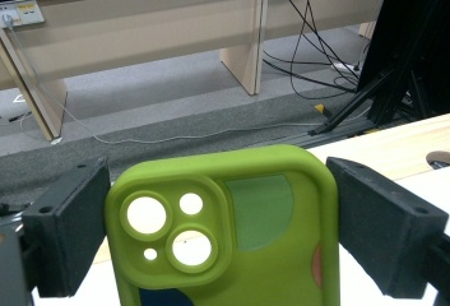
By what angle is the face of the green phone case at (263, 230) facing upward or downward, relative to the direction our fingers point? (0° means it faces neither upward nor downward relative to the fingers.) 9 deg up
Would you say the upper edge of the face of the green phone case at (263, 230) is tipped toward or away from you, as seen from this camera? Toward
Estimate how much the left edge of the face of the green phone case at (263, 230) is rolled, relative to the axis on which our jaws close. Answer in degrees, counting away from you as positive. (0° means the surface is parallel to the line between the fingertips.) 0
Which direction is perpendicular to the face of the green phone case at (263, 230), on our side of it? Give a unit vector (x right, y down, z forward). (0.11, 0.14, -0.98)
